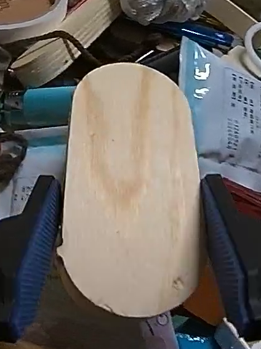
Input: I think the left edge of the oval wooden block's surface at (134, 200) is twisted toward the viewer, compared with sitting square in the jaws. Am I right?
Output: Yes
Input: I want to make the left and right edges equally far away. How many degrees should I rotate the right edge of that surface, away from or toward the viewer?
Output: Turn it toward the viewer by 11 degrees
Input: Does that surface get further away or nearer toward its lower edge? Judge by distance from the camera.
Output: Nearer
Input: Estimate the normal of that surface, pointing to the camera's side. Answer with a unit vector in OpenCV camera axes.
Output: (0.17, -0.41, -0.89)
